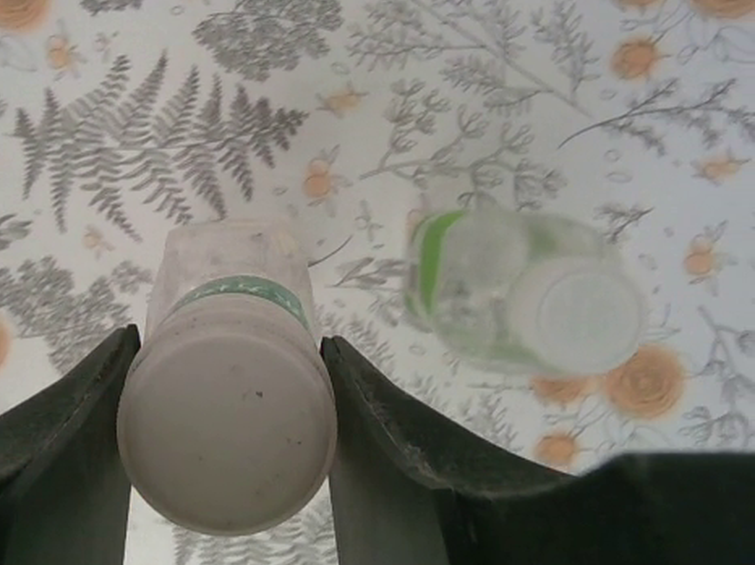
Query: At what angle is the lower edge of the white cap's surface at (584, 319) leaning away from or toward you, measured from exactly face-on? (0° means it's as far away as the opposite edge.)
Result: Away by 14°
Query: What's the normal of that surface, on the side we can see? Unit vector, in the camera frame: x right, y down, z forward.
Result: x=-0.01, y=0.19, z=-0.98
